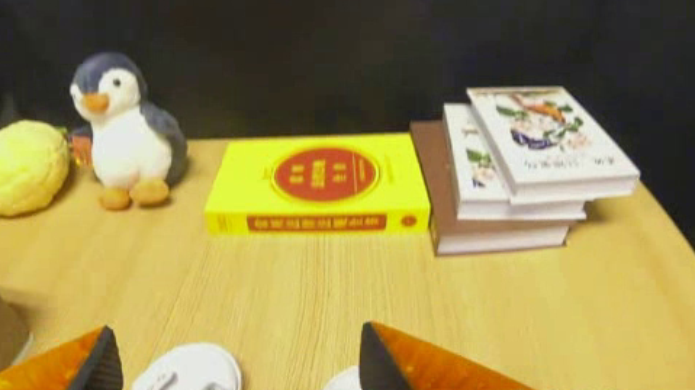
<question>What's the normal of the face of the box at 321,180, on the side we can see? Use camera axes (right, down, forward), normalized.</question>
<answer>x=-0.03, y=-0.77, z=-0.64</answer>
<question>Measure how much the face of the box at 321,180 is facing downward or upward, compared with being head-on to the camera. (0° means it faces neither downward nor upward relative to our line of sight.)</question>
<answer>up by 52 degrees</answer>
